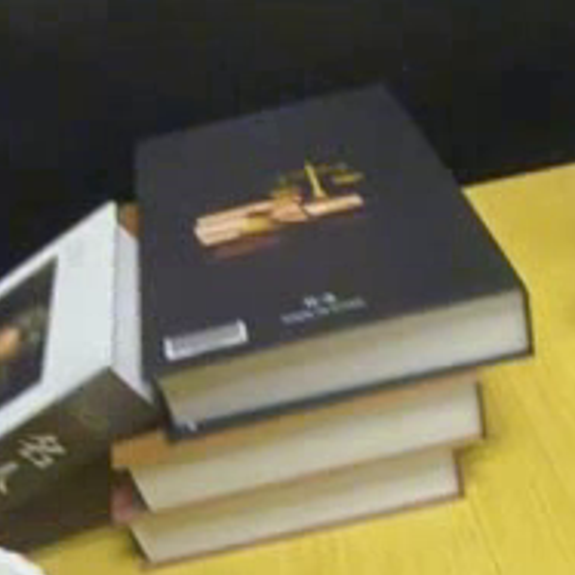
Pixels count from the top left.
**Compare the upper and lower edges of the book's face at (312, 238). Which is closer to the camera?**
lower

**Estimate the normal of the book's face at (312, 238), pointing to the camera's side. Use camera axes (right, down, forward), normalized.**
(-0.21, -0.81, -0.54)

